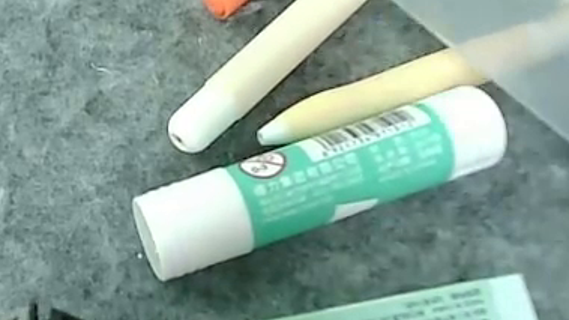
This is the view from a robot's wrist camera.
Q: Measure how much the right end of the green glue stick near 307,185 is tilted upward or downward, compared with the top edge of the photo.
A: 19° upward.
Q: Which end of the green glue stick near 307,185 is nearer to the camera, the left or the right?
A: The left end.
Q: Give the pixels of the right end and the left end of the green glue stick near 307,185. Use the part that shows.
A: 502,117 and 141,243
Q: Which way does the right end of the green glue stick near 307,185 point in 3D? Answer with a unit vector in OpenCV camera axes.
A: [0.89, -0.31, 0.35]
